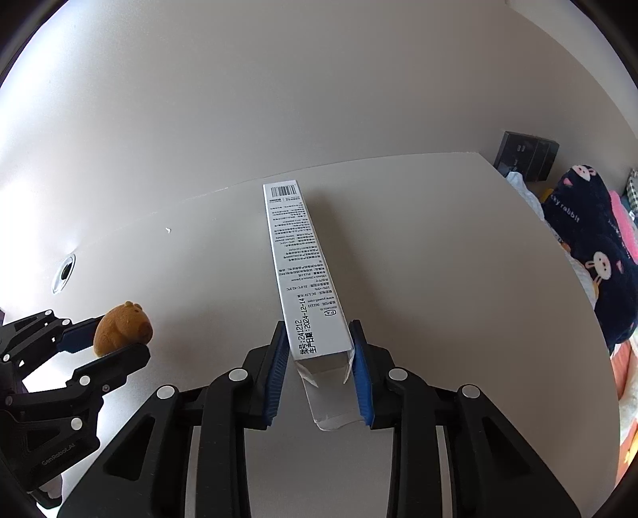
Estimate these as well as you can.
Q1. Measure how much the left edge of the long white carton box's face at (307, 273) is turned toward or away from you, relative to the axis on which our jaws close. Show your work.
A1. Normal (right, down, forward): [0.00, -0.64, -0.76]
Line between the fingertips: [1.00, 0.00, 0.00]
Result: 1° away from me

